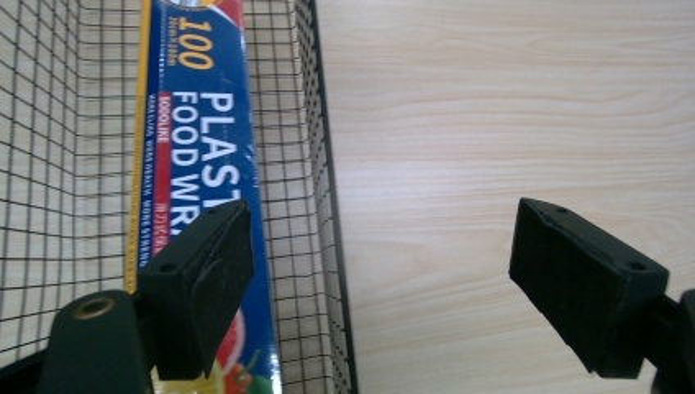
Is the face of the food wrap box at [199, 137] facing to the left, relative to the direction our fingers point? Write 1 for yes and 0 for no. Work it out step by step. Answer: Normal (right, down, forward): (0.23, -0.43, -0.87)
Fingers: (0.00, -0.30, 0.95)
Result: 0
